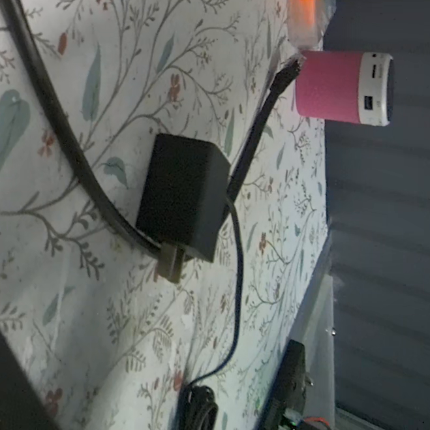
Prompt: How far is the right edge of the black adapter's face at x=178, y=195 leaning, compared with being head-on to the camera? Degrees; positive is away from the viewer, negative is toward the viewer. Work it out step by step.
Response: Normal (right, down, forward): (-0.18, -0.20, -0.96)
Result: -13

